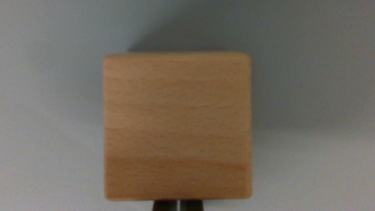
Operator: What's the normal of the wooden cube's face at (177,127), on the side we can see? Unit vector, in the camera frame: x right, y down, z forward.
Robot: x=-0.02, y=0.16, z=-0.99
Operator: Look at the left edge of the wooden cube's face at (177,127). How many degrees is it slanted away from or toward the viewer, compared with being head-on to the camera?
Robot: 2 degrees away
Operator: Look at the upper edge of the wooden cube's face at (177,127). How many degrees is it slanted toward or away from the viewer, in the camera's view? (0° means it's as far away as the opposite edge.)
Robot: 12 degrees toward
